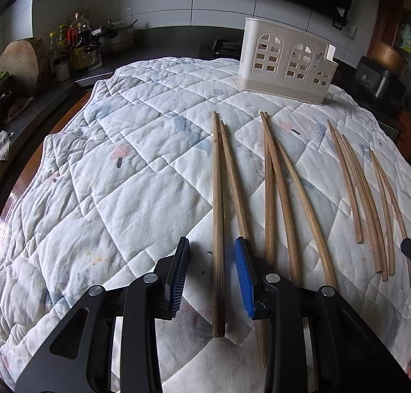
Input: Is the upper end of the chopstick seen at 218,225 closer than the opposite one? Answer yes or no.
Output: No.
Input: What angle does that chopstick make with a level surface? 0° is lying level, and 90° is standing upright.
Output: 0 degrees.
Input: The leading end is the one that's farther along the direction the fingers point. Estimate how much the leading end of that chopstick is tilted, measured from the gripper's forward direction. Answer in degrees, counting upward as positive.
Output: 39
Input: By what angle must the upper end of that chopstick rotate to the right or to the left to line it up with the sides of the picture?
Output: Turn it 1 degree right.
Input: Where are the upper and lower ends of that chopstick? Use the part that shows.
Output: 215,111 and 219,337
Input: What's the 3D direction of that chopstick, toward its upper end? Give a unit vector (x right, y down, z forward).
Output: [0.02, -0.81, 0.59]
